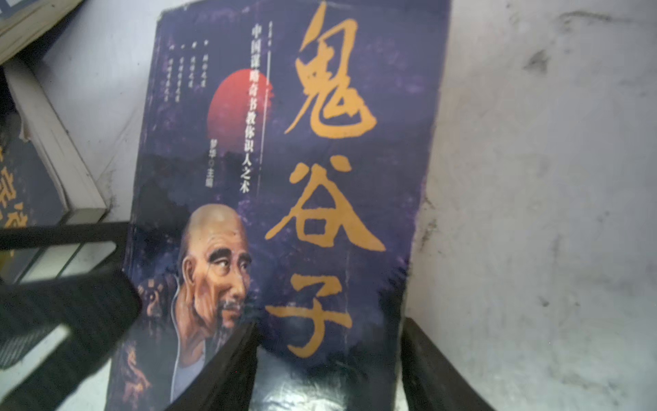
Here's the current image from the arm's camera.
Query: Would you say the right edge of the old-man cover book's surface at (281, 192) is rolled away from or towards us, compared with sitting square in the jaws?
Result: towards
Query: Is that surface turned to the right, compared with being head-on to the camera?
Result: no
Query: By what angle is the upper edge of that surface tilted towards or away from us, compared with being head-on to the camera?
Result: away by 4 degrees
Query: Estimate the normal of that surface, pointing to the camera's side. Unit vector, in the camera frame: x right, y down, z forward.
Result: x=-0.31, y=-0.02, z=-0.95
